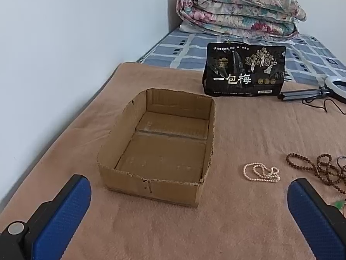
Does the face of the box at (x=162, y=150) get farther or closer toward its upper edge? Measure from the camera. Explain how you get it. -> Normal (right, down, forward): (0.02, -0.79, -0.61)
Result: farther
